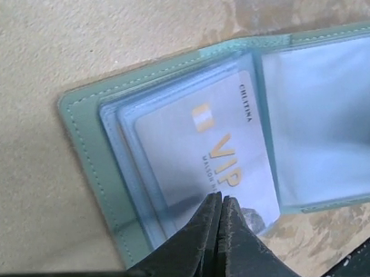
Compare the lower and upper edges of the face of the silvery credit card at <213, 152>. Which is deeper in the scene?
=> Lower
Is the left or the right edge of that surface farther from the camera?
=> Right
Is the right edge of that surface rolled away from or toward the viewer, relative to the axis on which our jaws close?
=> Away
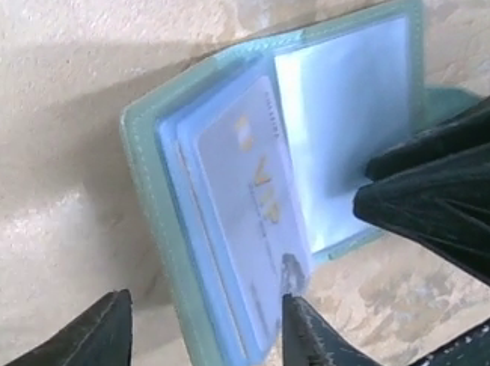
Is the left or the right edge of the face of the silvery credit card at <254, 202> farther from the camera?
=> Right
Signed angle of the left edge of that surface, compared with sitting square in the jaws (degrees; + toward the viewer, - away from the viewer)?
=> 62
